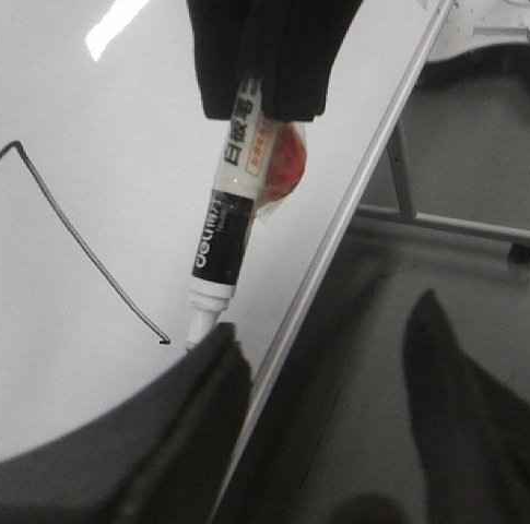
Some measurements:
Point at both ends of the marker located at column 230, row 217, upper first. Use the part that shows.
column 264, row 83 and column 195, row 351
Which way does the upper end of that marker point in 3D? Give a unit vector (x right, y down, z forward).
[0.25, -0.96, -0.13]
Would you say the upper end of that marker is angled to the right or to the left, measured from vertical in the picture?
To the right.
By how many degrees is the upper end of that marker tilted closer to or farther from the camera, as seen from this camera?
4 degrees closer to the camera.
